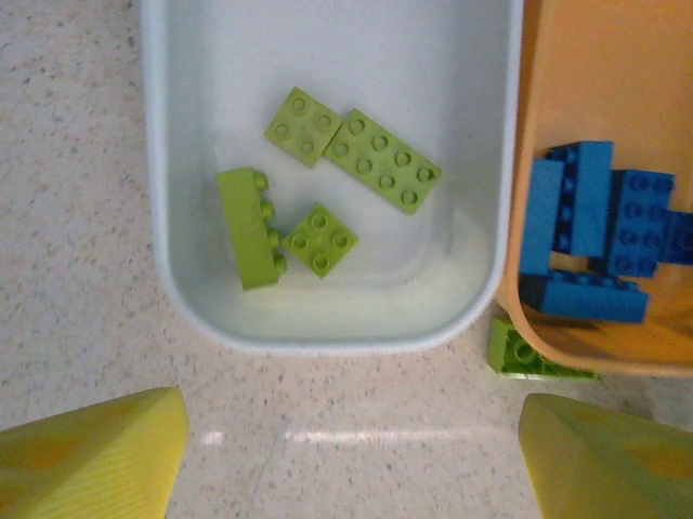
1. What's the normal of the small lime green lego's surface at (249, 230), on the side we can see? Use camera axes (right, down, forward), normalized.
[0.06, 0.15, -0.99]
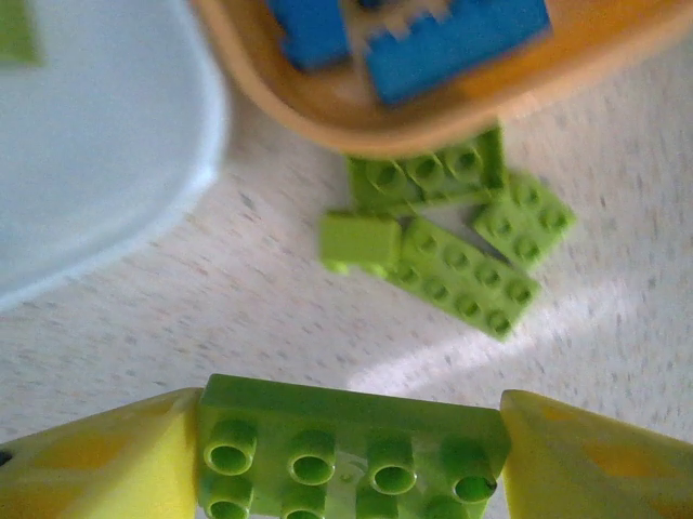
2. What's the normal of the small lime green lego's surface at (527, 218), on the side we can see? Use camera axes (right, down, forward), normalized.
[-0.06, 0.21, -0.98]
